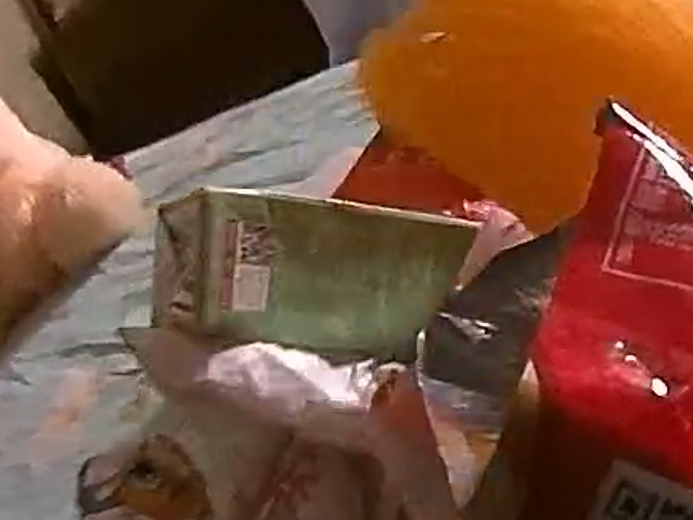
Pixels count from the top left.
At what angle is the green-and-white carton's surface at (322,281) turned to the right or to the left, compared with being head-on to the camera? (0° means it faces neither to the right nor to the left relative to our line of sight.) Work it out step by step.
Normal (right, down, forward): (0.35, -0.08, -0.93)
Result: 19 deg to the right
